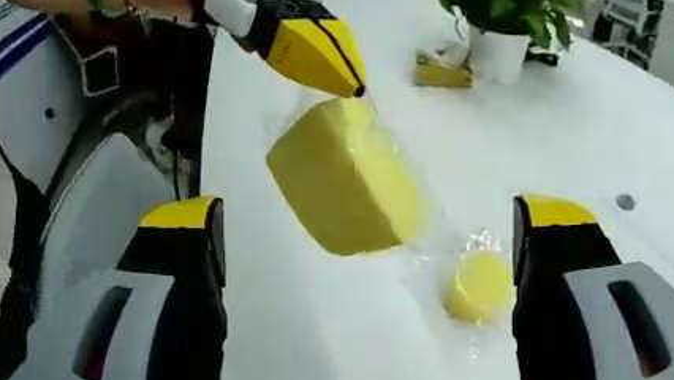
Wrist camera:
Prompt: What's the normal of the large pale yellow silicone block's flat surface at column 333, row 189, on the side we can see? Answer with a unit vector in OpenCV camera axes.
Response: x=-0.60, y=0.37, z=-0.71

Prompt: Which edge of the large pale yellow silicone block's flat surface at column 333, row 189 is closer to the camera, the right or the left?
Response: Right

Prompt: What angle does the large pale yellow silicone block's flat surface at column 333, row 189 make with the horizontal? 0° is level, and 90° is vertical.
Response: 73°

